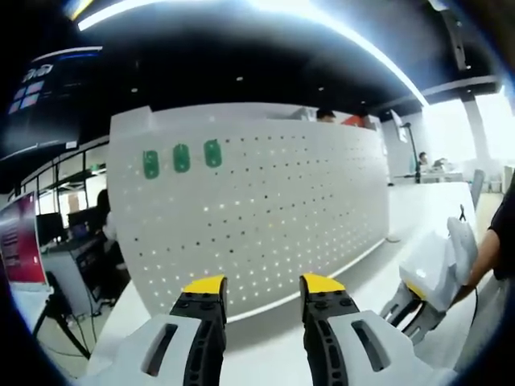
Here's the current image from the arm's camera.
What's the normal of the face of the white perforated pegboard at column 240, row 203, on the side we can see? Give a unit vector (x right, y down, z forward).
[0.35, 0.00, -0.94]

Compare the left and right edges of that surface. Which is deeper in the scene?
the right edge

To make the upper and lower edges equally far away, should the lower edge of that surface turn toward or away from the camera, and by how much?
turn it toward the camera by 3 degrees

